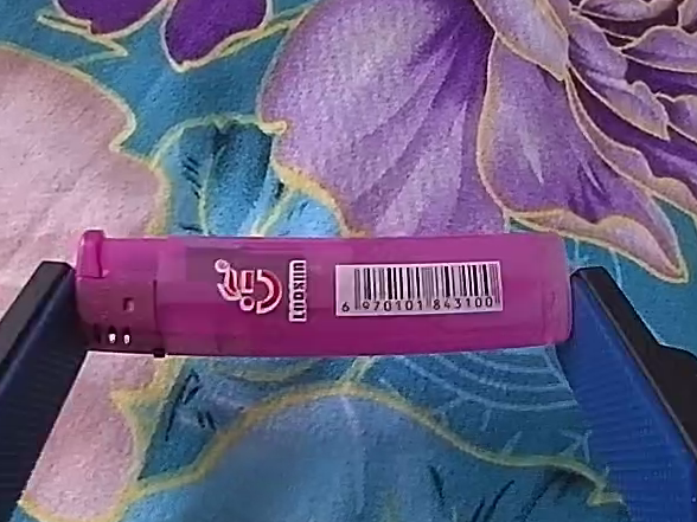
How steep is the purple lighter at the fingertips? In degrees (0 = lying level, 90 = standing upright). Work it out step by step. Ends: right (x=569, y=283); left (x=75, y=298)
Axis, left to right (right, down, forward): [1.00, -0.03, 0.07]
Up: [0.12, -0.35, -0.93]
Result: 4°
